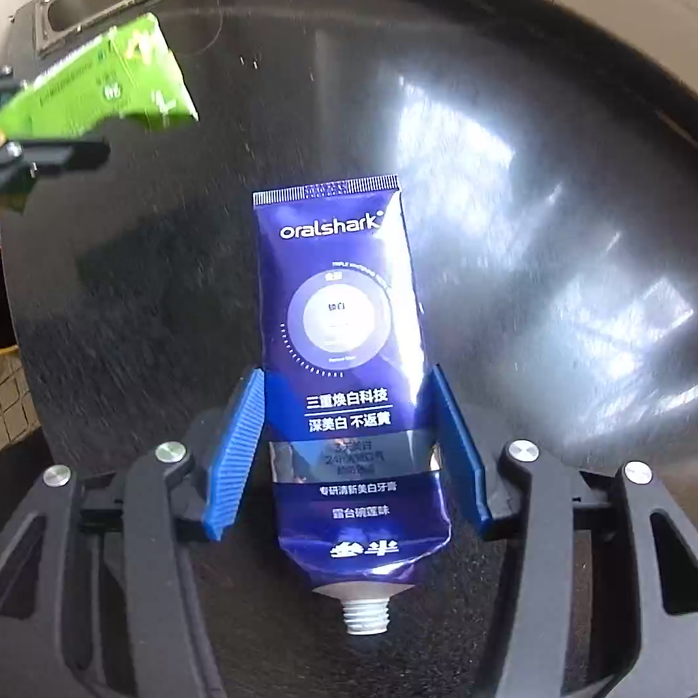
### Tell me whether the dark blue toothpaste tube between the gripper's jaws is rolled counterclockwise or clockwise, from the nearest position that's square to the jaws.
CCW

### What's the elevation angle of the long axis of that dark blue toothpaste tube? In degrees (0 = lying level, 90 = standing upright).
9 degrees

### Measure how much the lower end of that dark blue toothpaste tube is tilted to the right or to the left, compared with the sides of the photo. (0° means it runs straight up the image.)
7 degrees right

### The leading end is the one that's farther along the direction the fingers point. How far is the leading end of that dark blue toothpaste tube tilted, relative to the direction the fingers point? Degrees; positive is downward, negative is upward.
-54

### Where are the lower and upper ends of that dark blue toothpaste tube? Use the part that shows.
column 375, row 633 and column 319, row 182

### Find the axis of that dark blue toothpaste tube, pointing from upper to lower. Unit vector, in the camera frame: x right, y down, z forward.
[0.12, 0.98, -0.18]

